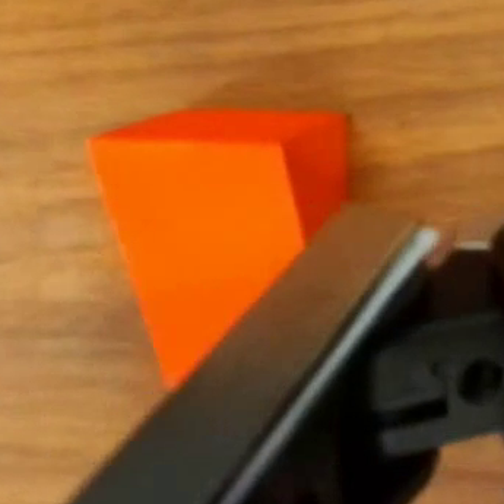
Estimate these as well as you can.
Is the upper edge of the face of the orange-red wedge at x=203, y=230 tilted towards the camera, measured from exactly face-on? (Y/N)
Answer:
Y
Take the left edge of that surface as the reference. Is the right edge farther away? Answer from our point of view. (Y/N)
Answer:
N
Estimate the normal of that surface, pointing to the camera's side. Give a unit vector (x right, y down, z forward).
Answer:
(-0.38, 0.58, -0.72)
